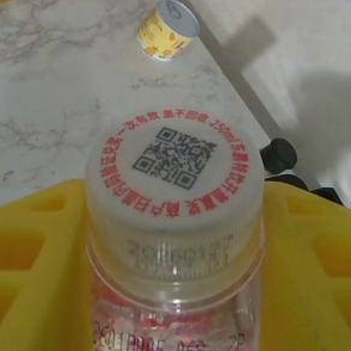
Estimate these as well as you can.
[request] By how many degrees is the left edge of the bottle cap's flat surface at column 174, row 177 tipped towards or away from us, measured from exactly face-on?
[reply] 1° towards.
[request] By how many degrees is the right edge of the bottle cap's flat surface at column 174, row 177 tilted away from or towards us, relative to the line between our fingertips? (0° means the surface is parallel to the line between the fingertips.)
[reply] 0°.
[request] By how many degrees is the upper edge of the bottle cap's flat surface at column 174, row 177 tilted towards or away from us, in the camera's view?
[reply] 43° away.
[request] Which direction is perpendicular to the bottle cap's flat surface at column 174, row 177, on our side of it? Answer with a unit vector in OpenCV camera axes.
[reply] x=0.01, y=-0.69, z=-0.73
